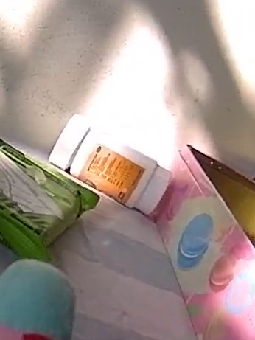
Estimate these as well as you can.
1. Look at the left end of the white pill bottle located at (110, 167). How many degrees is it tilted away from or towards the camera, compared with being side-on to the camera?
2 degrees towards
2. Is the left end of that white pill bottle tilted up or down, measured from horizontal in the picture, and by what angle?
29 degrees up
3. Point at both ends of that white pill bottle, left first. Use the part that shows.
(58, 138) and (162, 196)
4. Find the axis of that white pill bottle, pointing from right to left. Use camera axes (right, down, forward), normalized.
(-0.87, -0.49, -0.06)
